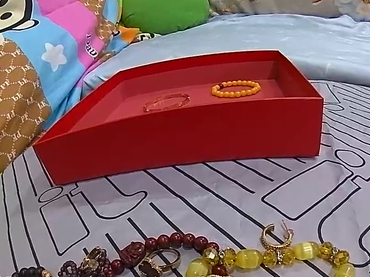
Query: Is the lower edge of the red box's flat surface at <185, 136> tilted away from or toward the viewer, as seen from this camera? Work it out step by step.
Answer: Normal (right, down, forward): x=-0.12, y=0.50, z=-0.86
Result: away from the viewer
